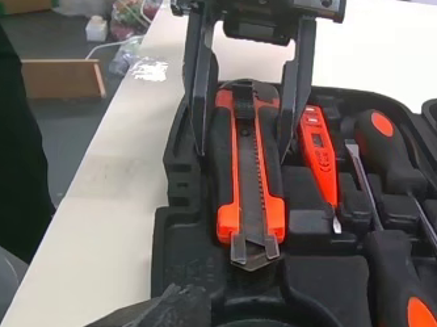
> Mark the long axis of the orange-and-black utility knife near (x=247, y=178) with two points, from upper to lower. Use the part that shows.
(x=242, y=83) and (x=251, y=270)
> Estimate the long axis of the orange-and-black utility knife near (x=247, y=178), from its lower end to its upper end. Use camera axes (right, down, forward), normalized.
[0.02, -0.59, 0.80]
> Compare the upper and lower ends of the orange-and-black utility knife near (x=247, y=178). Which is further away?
the upper end
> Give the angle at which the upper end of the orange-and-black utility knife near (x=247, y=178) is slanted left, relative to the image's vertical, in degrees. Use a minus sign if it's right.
3
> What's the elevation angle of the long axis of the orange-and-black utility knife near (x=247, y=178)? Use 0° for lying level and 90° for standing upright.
5 degrees
